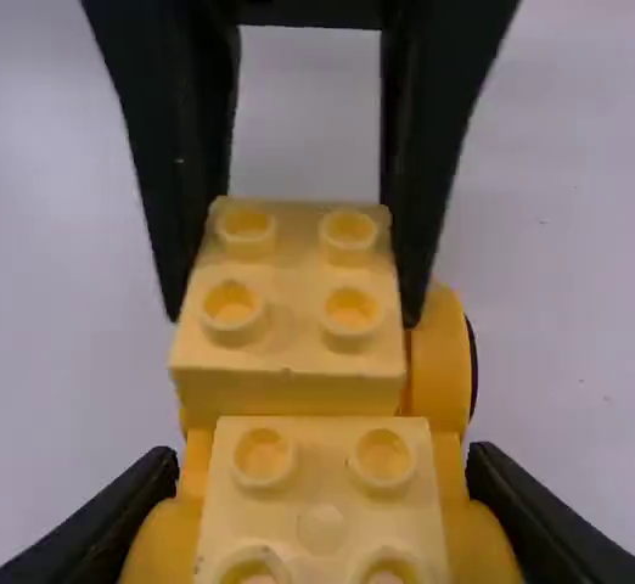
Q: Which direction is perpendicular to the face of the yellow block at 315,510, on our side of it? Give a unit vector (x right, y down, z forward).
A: (0.02, -0.62, -0.78)
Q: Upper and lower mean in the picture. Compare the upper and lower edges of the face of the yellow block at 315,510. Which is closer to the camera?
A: The lower edge
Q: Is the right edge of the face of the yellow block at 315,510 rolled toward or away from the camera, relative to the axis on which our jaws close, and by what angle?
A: 3° away from the camera
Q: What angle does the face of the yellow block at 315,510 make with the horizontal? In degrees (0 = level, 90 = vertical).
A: 2°
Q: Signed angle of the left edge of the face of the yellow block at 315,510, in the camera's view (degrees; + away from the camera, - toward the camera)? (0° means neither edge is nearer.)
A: -1
